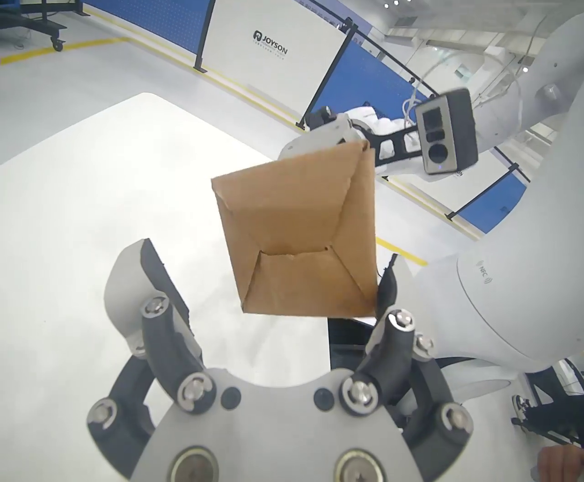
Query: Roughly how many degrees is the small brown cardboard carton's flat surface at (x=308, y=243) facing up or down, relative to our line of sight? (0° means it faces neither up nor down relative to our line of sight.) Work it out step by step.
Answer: Normal (right, down, forward): (-0.22, 0.37, -0.90)
Result: 22 degrees down
